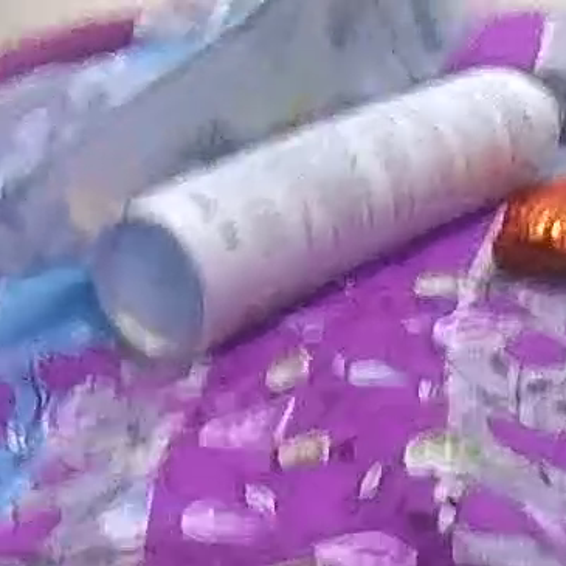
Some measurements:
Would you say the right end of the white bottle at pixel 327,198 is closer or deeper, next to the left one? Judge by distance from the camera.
Deeper.
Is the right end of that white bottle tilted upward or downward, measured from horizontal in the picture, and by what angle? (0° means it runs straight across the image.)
25° up.
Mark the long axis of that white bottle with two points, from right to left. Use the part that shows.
559,106 and 105,314
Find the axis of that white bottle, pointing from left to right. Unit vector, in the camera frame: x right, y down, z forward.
(0.68, -0.37, 0.63)
